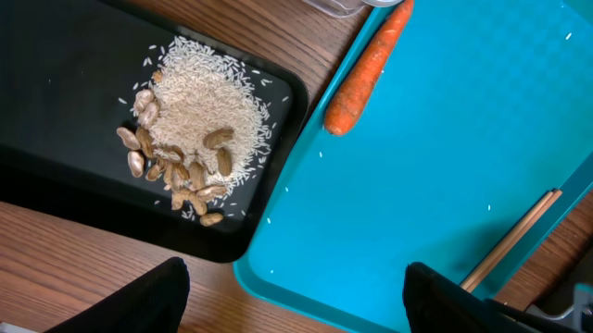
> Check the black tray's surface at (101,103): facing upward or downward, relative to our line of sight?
down
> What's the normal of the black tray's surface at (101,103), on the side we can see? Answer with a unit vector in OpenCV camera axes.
[0.06, 0.31, -0.95]
